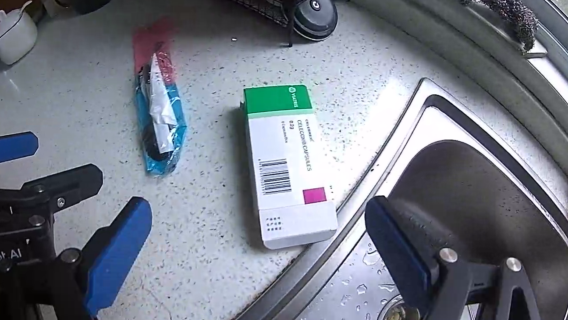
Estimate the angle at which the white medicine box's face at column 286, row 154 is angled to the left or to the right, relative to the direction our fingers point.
0°
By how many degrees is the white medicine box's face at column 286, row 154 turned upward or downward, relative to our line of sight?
22° upward
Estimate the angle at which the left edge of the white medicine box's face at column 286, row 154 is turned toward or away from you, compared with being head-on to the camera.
6° toward me
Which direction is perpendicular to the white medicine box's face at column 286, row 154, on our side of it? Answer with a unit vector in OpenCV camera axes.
(0.09, -0.36, -0.93)
